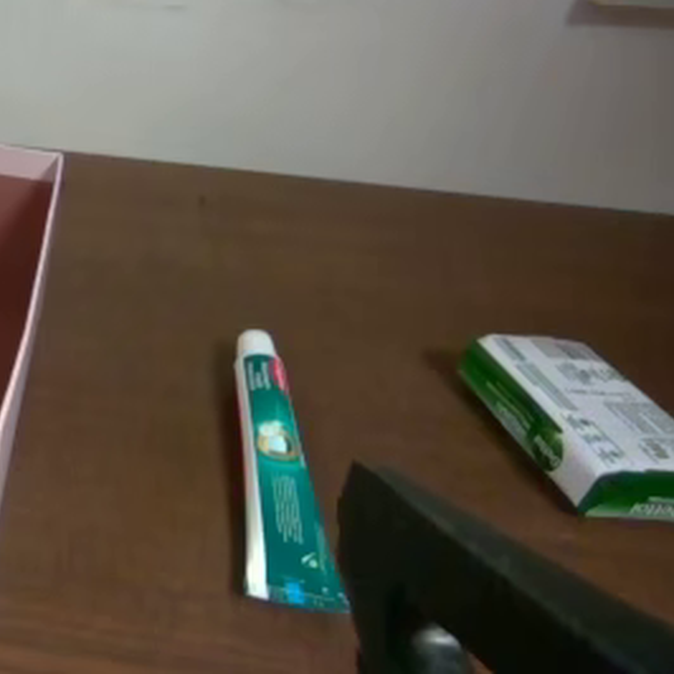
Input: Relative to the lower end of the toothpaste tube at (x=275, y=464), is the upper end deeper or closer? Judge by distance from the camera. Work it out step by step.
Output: Ends: upper (x=252, y=331); lower (x=300, y=612)
Axis, lower to upper (right, down, forward): (-0.16, -0.66, 0.74)
Result: deeper
